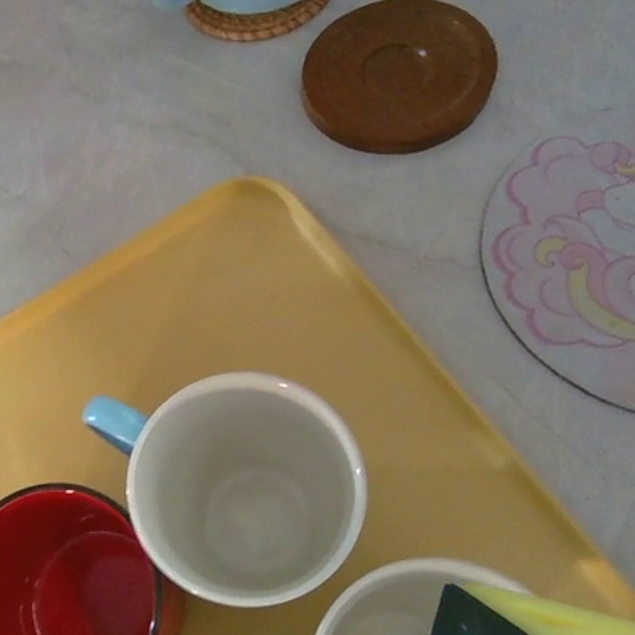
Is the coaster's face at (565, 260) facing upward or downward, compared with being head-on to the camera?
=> up
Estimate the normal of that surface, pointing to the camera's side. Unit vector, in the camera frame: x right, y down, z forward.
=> [0.04, -0.43, -0.90]
